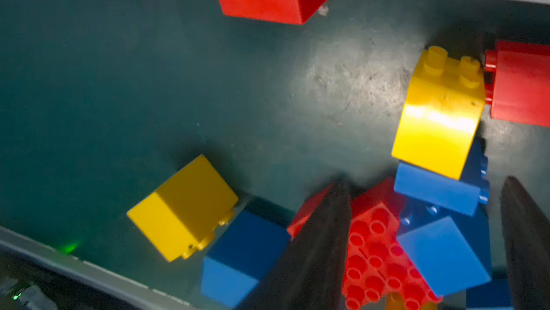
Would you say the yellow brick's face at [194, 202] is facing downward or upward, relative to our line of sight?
upward
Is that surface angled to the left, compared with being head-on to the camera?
no
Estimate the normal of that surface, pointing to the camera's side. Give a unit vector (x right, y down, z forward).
(0.51, -0.25, -0.82)
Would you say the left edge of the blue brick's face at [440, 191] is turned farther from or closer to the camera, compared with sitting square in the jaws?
farther from the camera
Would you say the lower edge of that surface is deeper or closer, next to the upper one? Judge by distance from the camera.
deeper
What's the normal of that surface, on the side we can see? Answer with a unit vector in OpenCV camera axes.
(-0.53, 0.51, -0.68)
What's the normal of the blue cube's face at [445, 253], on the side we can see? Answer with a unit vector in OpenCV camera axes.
(-0.53, 0.54, -0.66)
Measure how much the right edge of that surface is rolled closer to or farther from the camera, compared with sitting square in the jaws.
10 degrees closer to the camera
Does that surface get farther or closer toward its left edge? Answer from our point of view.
farther
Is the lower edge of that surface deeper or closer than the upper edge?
deeper
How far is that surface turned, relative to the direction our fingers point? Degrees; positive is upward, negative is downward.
12
